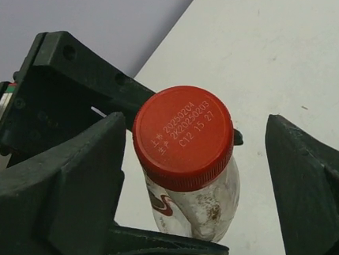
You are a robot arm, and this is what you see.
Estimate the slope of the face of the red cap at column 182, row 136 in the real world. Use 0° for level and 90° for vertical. 22 deg
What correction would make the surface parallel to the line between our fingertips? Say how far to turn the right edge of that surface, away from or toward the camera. Turn it away from the camera by 3 deg
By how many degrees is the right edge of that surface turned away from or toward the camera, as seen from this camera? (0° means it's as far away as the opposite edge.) Toward the camera by 6 deg
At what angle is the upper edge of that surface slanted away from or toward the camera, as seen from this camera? Away from the camera by 20 deg
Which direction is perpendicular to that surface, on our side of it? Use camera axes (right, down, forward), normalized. (-0.13, -0.36, -0.92)
